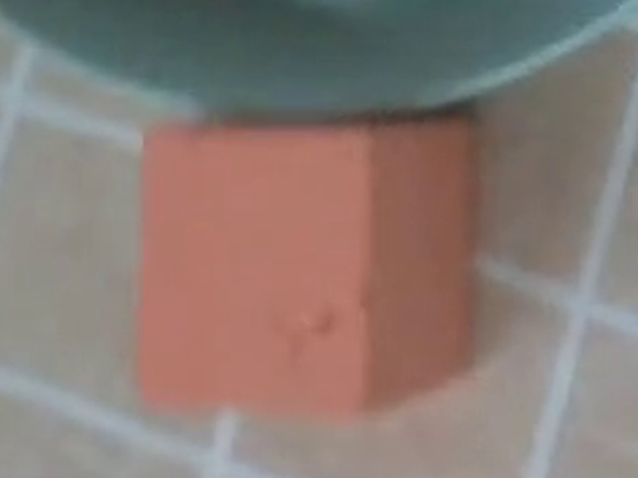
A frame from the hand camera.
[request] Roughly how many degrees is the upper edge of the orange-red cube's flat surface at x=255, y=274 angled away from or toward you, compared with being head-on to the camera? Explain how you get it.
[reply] Normal (right, down, forward): x=-0.44, y=0.09, z=-0.89
Result: 6 degrees toward me
